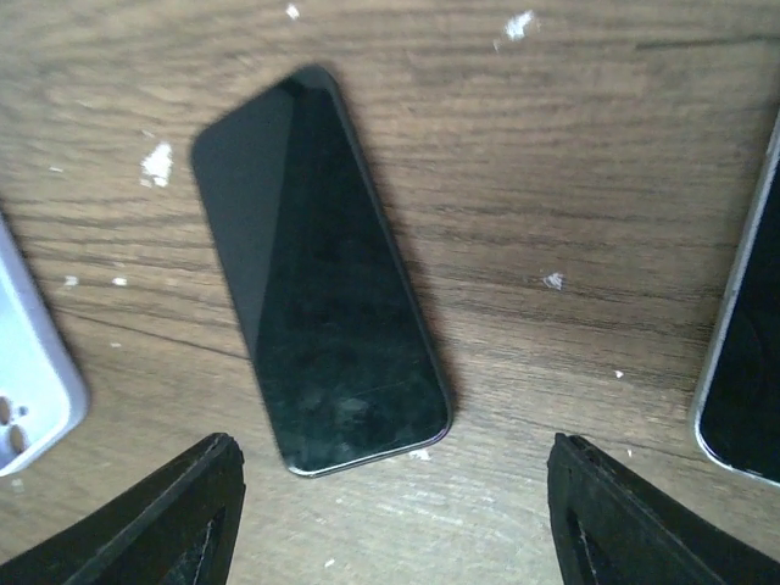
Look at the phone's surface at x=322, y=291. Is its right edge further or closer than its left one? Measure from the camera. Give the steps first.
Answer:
Normal (right, down, forward): [-0.34, -0.01, -0.94]
Result: closer
